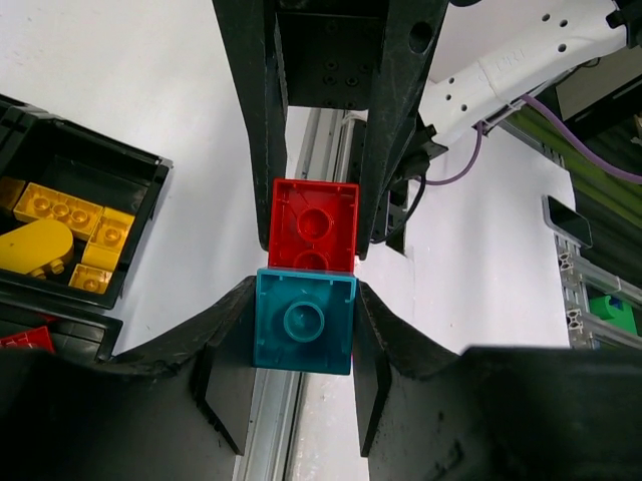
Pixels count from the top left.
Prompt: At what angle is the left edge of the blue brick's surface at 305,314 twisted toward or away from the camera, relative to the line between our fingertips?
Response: away from the camera by 1 degree

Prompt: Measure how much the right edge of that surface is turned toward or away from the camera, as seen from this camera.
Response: toward the camera by 4 degrees

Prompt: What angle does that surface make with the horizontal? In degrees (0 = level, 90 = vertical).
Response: 35 degrees

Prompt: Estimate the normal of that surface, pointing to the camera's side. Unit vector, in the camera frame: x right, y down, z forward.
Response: x=-0.03, y=-0.07, z=-1.00

